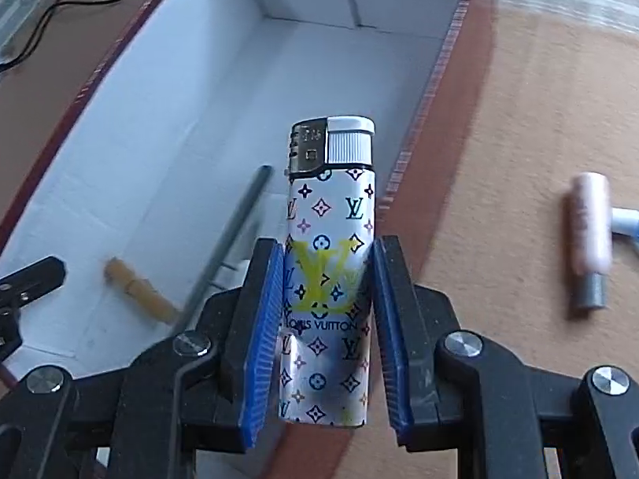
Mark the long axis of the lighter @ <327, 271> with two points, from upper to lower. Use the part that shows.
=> <331, 116> and <322, 425>
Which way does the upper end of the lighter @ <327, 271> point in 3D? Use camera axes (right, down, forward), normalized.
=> [0.03, -1.00, 0.06]
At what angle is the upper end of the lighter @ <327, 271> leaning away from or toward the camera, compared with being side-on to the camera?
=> 0 deg
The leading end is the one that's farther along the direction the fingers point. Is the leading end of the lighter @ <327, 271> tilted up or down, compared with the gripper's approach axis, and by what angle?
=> Up by 58 deg
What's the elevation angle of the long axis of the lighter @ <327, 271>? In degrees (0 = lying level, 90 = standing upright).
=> 16 deg
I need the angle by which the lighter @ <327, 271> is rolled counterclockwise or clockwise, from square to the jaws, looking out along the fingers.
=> Clockwise by 2 deg
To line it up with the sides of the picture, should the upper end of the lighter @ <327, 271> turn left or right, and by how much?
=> Turn it left by 2 deg
